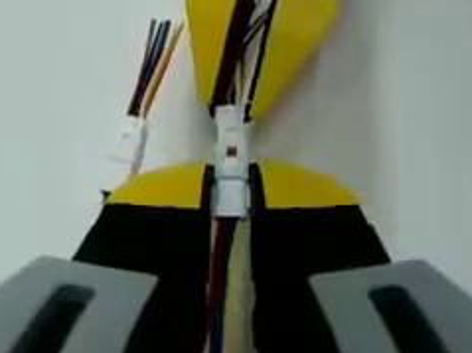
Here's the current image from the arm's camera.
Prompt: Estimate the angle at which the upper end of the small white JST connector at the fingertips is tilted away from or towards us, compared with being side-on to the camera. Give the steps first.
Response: Ends: upper (233, 105); lower (231, 218)
Axis, lower to upper (right, down, forward): x=0.01, y=-0.86, z=0.51
Result: Away by 33 degrees

